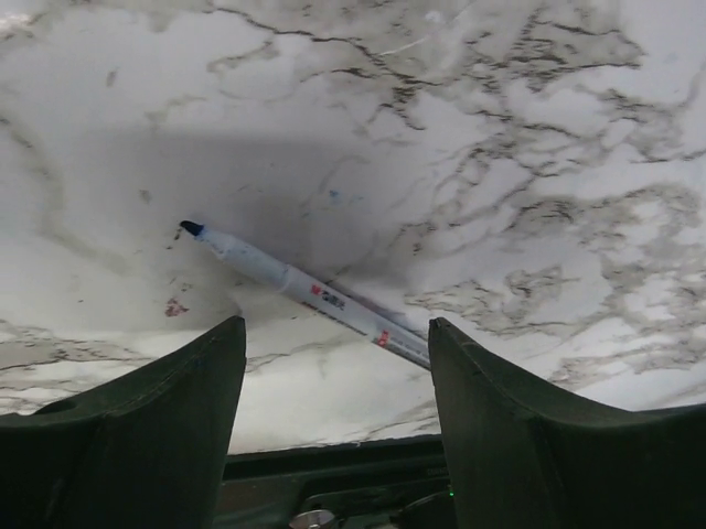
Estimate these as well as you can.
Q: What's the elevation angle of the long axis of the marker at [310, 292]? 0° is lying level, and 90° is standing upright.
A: 6 degrees
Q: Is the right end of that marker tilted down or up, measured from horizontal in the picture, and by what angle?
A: 28 degrees down
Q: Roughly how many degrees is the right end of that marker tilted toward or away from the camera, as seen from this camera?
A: 31 degrees away
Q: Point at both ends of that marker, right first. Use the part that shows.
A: [434, 359] and [181, 222]
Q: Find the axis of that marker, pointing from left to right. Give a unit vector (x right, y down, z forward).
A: [0.73, 0.46, 0.51]
